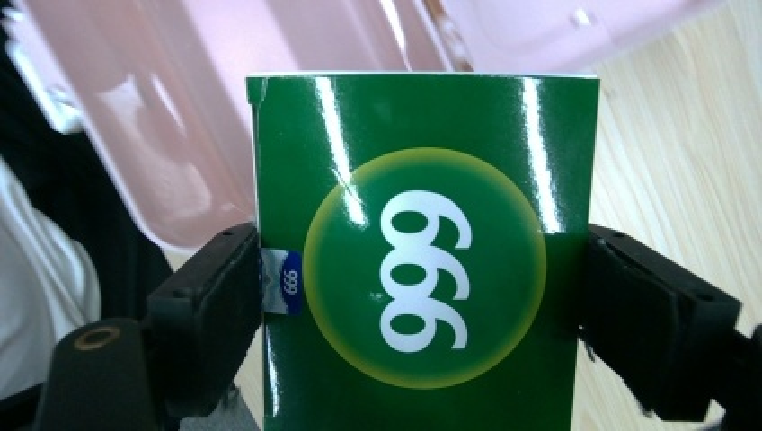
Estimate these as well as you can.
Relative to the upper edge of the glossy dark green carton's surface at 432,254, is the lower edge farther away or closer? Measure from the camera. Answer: Farther away.
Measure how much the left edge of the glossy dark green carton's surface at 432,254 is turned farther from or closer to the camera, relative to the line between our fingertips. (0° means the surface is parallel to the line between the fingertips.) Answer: 1 deg farther from the camera.
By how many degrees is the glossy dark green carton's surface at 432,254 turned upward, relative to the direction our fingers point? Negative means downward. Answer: 10
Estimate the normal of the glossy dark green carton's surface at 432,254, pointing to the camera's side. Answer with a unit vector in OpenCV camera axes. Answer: [-0.02, 0.14, -0.99]
